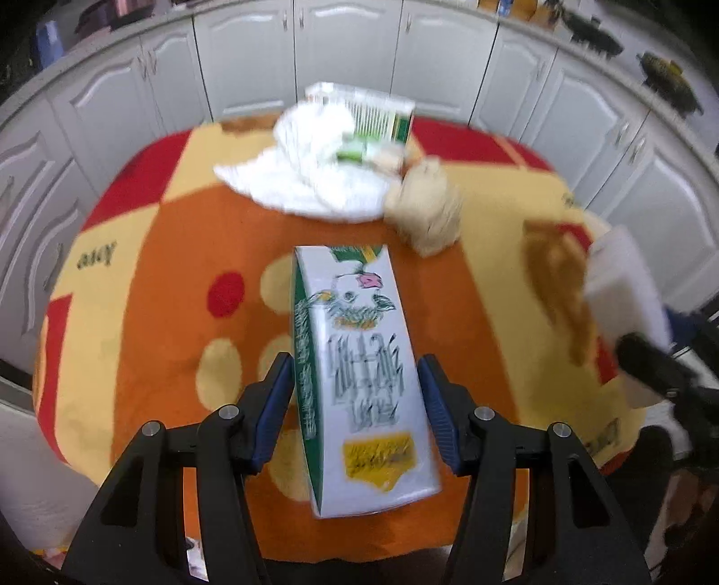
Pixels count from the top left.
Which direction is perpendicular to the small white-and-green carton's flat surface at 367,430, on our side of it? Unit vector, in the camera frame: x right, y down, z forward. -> [0.16, -0.49, -0.86]
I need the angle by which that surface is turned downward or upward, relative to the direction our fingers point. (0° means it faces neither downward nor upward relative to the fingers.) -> 45° upward
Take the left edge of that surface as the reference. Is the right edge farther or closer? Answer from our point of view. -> farther
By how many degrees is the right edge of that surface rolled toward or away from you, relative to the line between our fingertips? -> 8° away from me
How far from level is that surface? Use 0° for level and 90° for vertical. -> 6°
